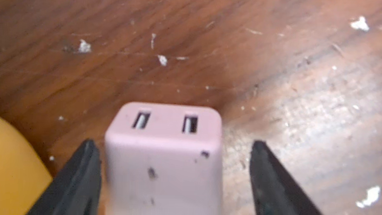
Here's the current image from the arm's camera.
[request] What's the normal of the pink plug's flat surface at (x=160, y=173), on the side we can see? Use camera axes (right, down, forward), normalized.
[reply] [-0.08, 0.53, -0.85]
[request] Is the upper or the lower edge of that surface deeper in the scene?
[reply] The lower edge
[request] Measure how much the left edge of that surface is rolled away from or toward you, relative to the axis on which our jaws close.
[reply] Away from me by 9 degrees
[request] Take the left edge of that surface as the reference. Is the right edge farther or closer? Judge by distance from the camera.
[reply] Closer
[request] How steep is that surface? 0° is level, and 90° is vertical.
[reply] 3 degrees
